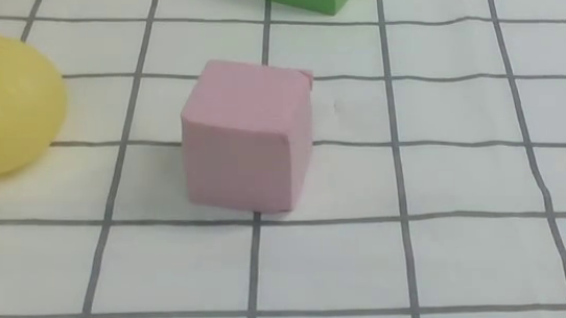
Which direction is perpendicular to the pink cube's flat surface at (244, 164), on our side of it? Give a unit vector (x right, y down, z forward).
[-0.22, 0.62, -0.75]
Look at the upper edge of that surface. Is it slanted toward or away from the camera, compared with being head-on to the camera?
Toward
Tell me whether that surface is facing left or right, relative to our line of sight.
Left
